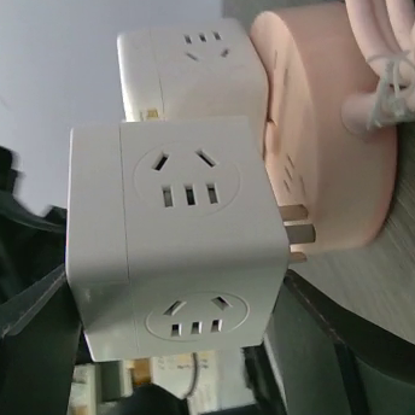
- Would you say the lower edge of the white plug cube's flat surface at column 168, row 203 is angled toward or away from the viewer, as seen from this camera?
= Toward.
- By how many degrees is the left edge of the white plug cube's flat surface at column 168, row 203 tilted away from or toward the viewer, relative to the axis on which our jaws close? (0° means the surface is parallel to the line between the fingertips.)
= 1 deg toward.
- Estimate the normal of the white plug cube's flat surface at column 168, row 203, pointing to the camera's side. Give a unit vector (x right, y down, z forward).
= (0.06, -0.62, -0.79)
